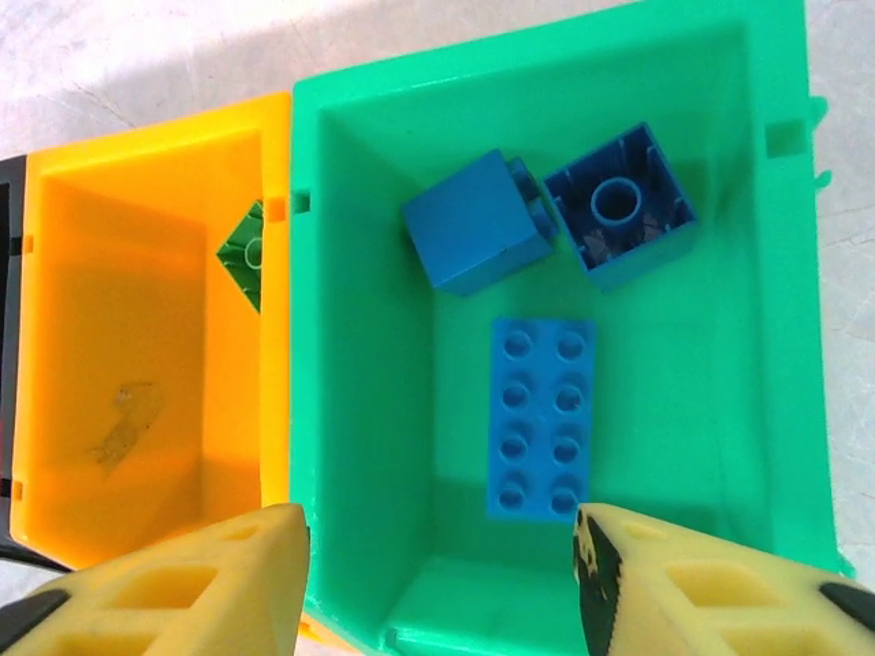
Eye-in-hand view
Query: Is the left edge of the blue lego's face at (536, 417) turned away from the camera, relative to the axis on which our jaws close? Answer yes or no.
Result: yes
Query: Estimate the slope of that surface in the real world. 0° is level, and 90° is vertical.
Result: 6 degrees
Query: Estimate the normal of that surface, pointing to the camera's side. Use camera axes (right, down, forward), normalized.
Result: x=-0.29, y=-0.07, z=-0.96
